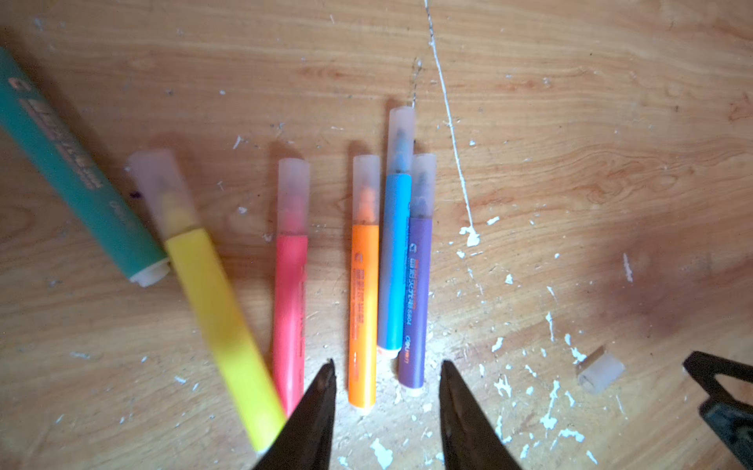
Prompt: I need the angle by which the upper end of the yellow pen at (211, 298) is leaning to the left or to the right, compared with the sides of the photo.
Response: Left by 24 deg

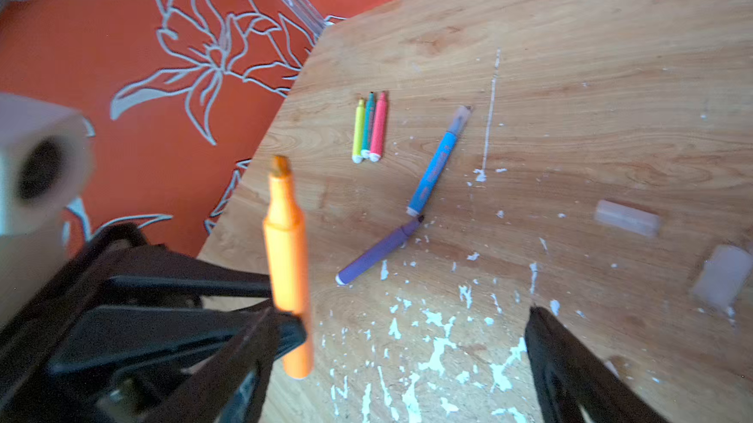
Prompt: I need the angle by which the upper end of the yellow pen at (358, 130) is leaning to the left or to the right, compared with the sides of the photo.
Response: Right by 5 deg

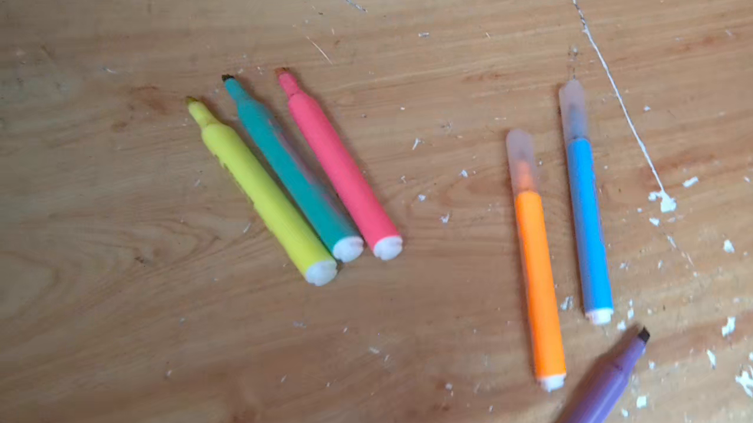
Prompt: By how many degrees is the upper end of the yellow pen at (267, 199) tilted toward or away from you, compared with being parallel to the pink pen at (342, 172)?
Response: Away by 2 deg

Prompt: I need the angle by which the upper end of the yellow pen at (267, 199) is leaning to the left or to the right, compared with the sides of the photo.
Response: Left by 37 deg

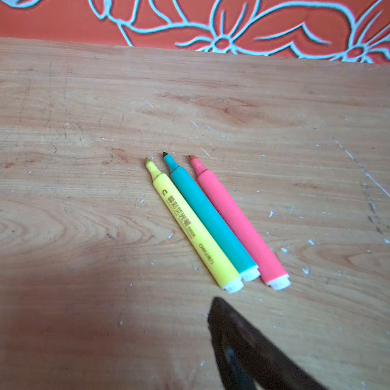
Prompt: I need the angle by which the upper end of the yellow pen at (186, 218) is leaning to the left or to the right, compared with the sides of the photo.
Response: Left by 34 deg

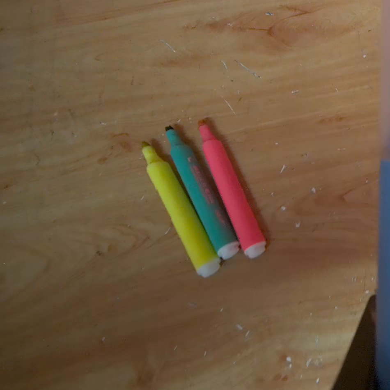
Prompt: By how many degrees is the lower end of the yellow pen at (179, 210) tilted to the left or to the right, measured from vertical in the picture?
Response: Right by 27 deg

